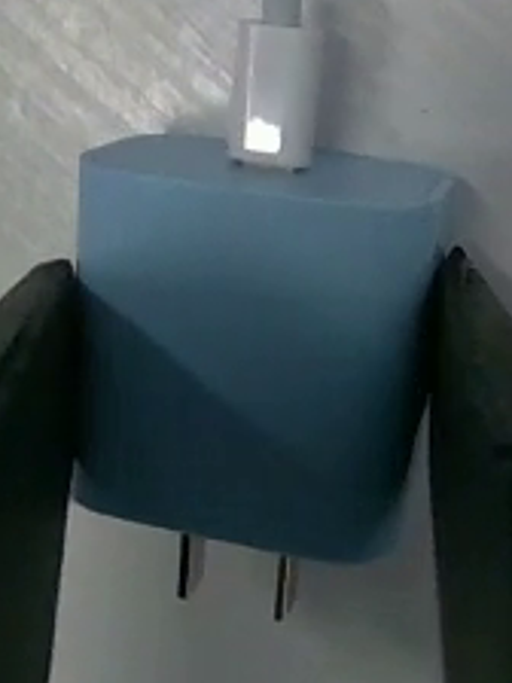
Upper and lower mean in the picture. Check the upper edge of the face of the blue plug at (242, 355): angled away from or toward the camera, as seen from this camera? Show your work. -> Normal (right, down, forward): [-0.22, 0.31, -0.92]
Result: toward
